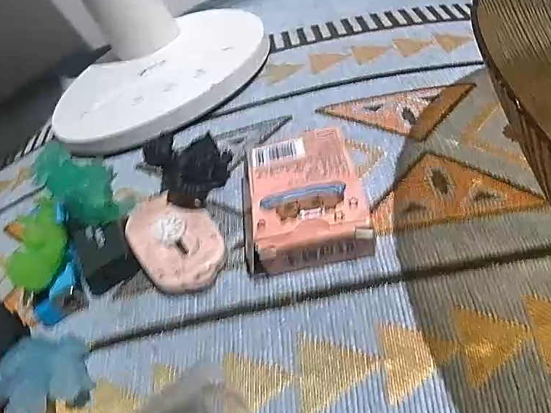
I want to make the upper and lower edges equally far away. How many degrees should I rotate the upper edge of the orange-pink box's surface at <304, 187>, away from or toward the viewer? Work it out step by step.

Normal (right, down, forward): (-0.24, -0.68, -0.69)
Result: turn it 46 degrees toward the viewer

